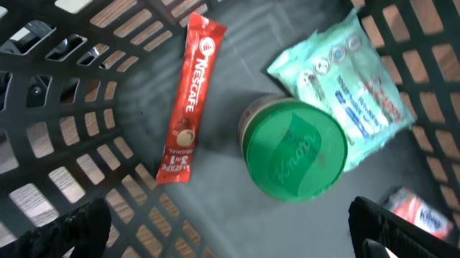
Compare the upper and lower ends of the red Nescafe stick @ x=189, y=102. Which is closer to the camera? The upper end.
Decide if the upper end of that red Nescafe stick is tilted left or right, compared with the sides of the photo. Right.
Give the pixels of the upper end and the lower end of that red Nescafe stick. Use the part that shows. x=209, y=16 and x=170, y=185
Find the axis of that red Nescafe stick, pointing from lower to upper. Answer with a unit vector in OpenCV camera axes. (0.26, -0.94, -0.22)
